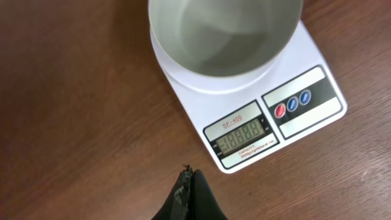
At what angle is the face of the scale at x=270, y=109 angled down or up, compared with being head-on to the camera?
down by 7 degrees
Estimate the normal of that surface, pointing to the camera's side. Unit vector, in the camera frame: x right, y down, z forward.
[-0.10, 0.11, -0.99]
